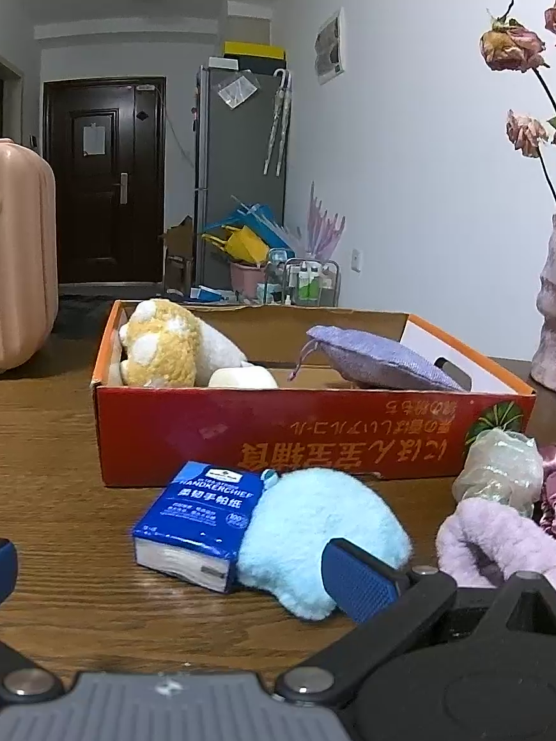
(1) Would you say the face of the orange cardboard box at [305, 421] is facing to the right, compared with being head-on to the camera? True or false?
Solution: True
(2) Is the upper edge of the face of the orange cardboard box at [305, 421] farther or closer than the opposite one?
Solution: Closer
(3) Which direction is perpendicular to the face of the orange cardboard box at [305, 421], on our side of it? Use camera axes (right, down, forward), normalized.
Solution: [0.24, 0.41, -0.88]
